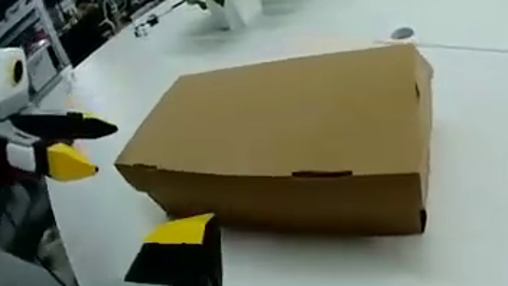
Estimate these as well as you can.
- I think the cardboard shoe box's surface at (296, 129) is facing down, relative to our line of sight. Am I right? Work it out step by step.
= Normal (right, down, forward): [-0.41, -0.68, -0.60]
Result: No.
